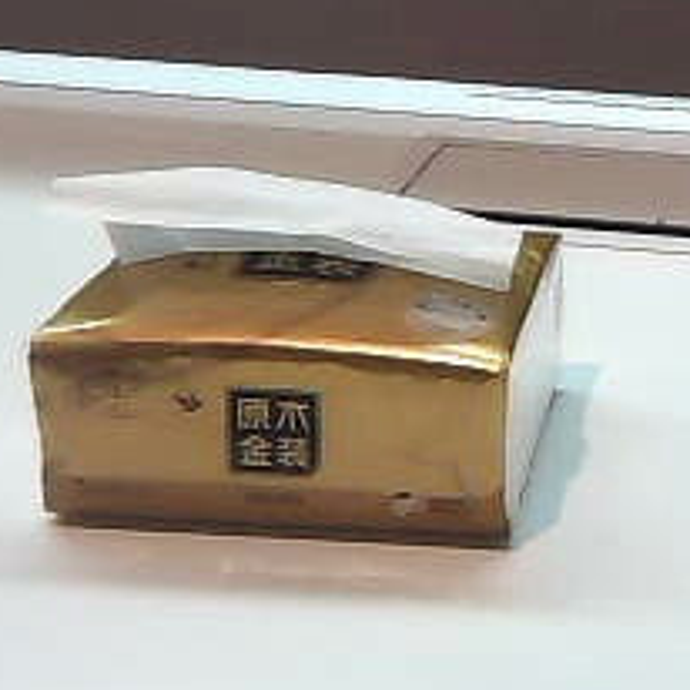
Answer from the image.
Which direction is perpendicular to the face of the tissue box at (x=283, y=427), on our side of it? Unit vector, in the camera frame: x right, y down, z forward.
x=-0.26, y=0.43, z=-0.87
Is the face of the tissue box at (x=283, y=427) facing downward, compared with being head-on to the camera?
Yes.
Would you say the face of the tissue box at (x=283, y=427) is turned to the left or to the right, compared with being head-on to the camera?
To the left.
